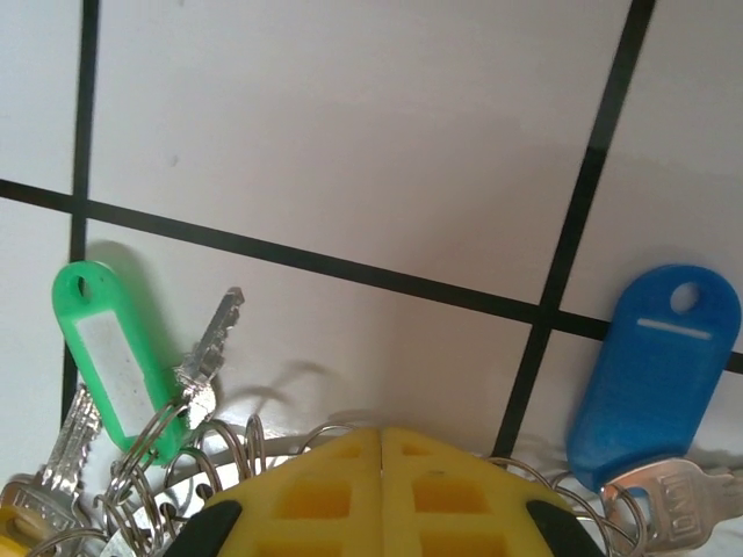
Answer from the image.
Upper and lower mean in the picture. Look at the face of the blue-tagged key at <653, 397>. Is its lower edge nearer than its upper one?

no

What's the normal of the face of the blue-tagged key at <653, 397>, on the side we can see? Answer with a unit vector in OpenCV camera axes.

(-0.18, 0.23, -0.96)

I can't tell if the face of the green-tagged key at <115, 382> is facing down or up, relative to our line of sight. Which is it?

down

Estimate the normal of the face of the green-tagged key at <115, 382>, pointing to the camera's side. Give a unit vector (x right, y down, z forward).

(-0.02, 0.17, -0.98)

